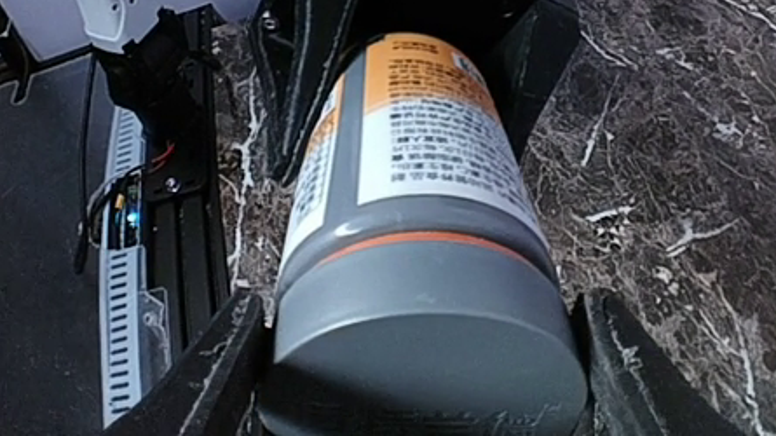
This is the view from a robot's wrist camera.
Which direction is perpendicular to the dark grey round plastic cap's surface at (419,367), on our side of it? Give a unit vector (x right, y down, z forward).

(-0.01, 0.56, -0.83)

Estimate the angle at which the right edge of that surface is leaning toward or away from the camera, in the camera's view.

3° away

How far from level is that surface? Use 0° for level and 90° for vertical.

66°

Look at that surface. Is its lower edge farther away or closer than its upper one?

farther away

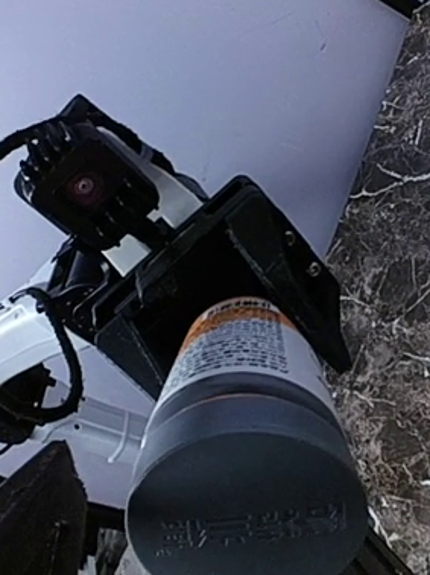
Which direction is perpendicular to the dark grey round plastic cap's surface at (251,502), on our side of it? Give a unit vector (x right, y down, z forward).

(-0.04, 0.21, -0.98)

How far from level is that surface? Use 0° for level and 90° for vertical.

75°

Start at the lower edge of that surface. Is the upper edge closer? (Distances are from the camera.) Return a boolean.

true

